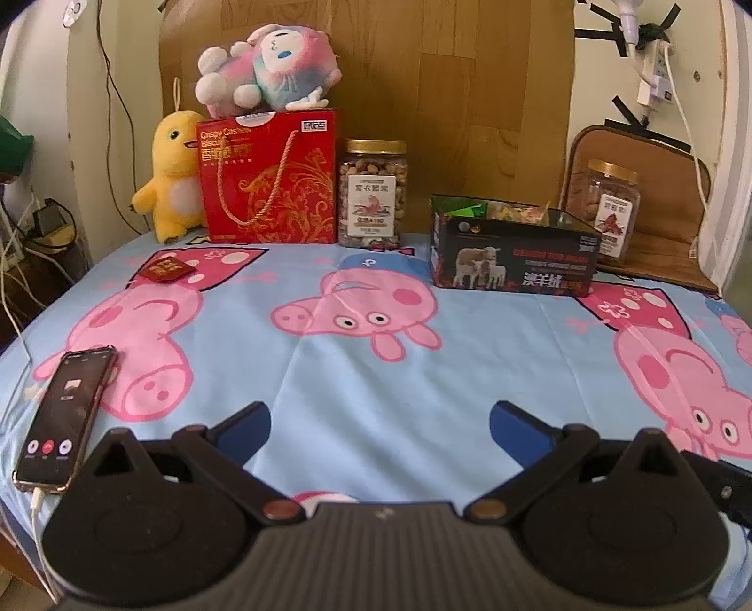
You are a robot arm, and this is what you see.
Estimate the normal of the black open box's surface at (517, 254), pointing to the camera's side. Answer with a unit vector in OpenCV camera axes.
x=-0.04, y=0.47, z=-0.88

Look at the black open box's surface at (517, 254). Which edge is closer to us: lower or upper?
the upper edge

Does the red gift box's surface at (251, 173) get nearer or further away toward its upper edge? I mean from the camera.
nearer

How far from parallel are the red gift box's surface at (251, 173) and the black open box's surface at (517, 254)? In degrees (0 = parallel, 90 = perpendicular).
5°

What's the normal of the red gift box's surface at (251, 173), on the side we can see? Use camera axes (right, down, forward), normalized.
x=-0.05, y=0.54, z=-0.84

